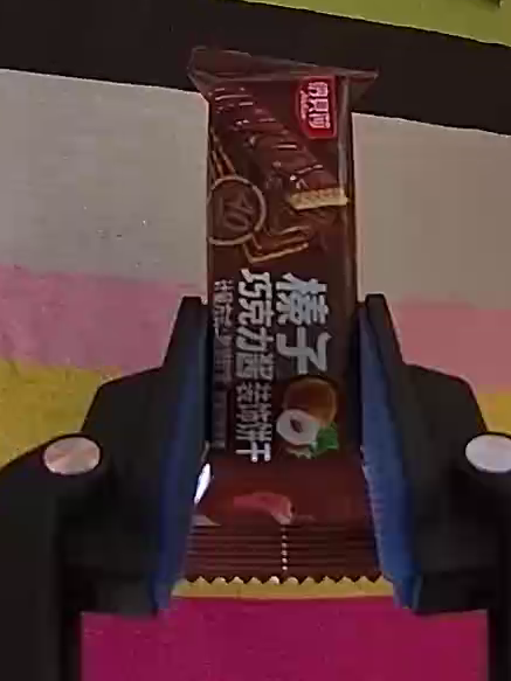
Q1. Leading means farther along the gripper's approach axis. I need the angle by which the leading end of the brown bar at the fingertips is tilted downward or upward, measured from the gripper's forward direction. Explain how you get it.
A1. Ends: upper (275, 47); lower (283, 590)
Axis, lower to upper (right, down, forward): (0.00, -0.99, 0.13)
Fingers: (0.03, -0.52, 0.86)
Result: Up by 51°

